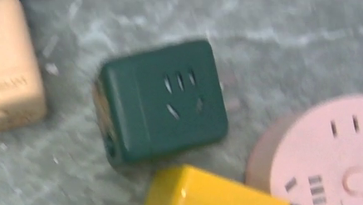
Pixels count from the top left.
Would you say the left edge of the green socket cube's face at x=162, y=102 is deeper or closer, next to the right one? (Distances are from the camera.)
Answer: Closer
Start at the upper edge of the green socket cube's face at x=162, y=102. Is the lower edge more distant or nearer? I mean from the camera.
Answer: Nearer
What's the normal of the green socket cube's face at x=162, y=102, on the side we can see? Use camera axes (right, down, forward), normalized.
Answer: (0.32, -0.21, -0.92)
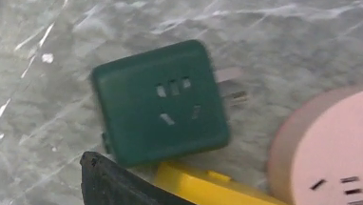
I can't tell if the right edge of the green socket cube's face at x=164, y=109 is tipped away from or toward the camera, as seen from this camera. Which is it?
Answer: Away from the camera
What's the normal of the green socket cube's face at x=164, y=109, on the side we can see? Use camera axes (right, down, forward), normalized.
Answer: (0.23, -0.02, -0.97)
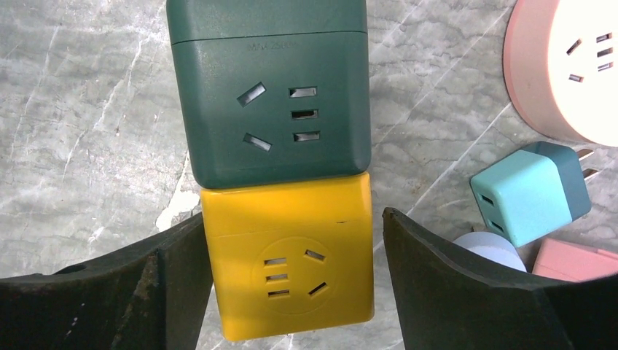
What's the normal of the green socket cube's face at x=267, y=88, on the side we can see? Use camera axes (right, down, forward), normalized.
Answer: (0.07, 0.22, -0.97)
